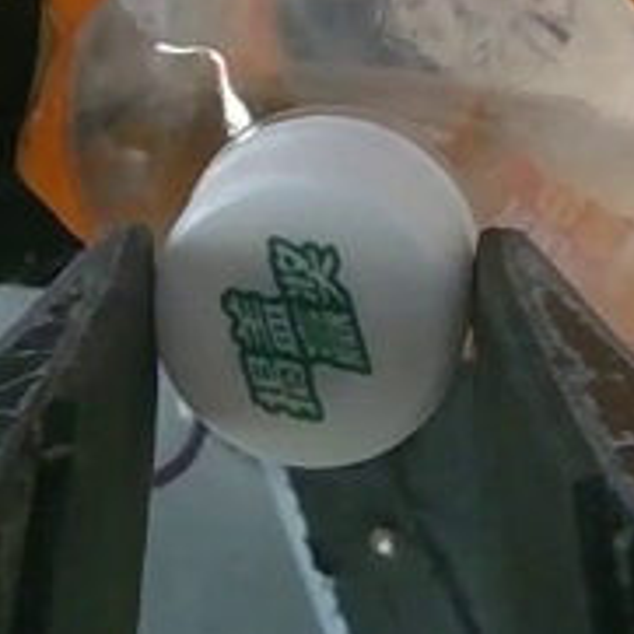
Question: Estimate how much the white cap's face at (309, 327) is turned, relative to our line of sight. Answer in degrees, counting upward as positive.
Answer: -20

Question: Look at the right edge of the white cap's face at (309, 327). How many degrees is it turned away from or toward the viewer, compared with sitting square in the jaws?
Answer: Toward the viewer by 8 degrees.

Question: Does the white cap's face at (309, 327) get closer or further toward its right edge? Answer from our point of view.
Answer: Closer.

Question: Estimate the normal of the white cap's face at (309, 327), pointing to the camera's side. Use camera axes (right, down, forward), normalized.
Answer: (-0.15, 0.34, -0.93)

